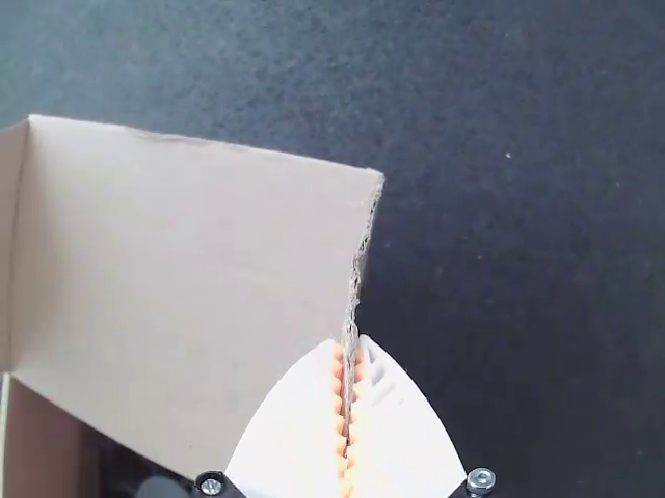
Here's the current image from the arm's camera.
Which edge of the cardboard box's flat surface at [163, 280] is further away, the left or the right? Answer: left
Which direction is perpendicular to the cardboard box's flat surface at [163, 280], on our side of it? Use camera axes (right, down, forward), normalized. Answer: x=-0.35, y=0.05, z=-0.93
